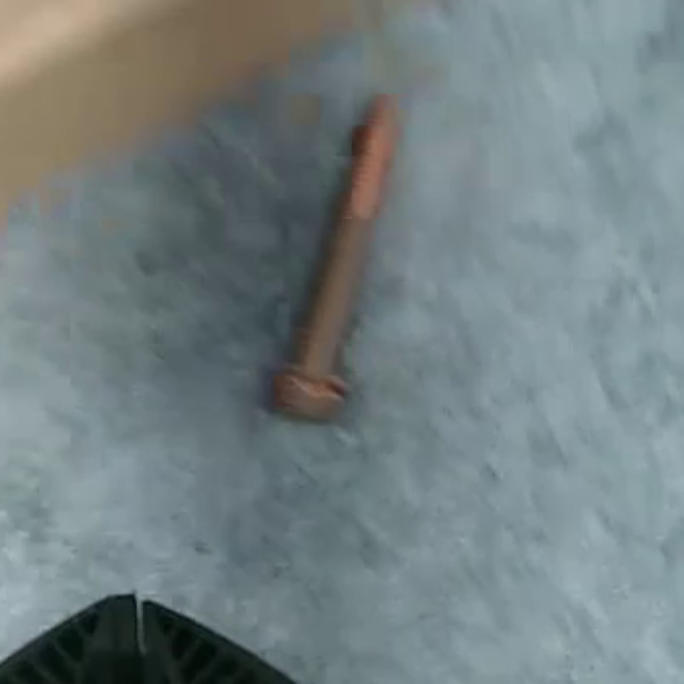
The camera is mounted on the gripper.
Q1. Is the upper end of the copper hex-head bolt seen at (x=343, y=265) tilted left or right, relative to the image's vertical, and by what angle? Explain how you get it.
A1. Ends: upper (x=390, y=95); lower (x=301, y=418)
Result: 15° right

